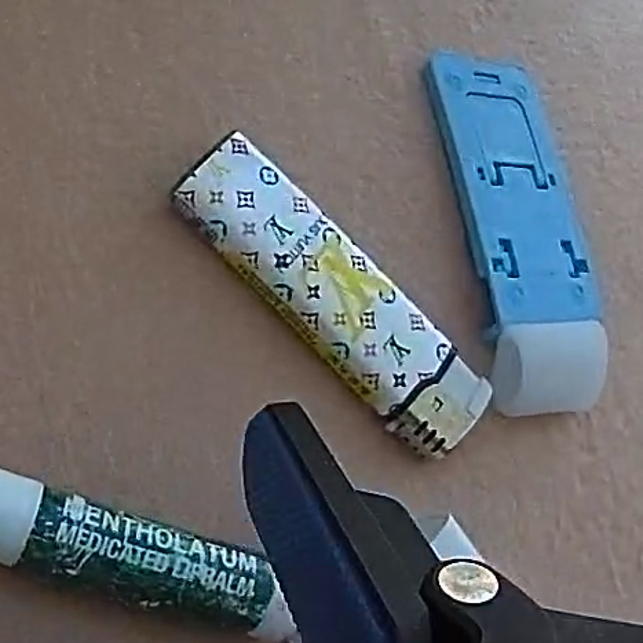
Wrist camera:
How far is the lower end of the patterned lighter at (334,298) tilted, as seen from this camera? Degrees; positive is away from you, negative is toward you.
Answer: 7
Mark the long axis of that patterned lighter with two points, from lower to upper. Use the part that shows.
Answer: (461,439) and (202,159)
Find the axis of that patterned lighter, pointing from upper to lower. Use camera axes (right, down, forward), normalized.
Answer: [0.68, 0.72, 0.13]
